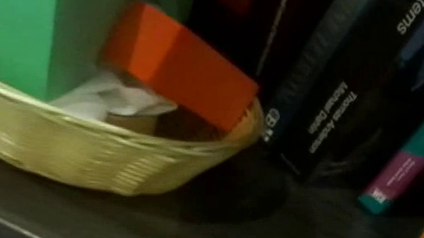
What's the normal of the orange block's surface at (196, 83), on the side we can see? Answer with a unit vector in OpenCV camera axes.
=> [0.53, 0.39, -0.76]
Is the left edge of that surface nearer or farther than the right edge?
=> Nearer.
